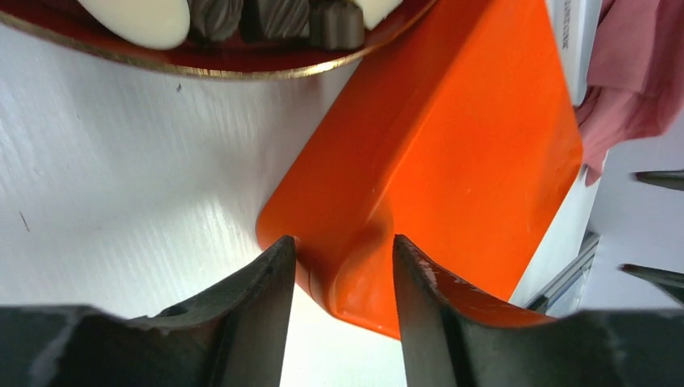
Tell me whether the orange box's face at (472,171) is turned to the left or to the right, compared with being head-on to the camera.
to the right

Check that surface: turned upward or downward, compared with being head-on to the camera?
downward

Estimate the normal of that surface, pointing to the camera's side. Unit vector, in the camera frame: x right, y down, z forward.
[0.59, 0.31, -0.74]

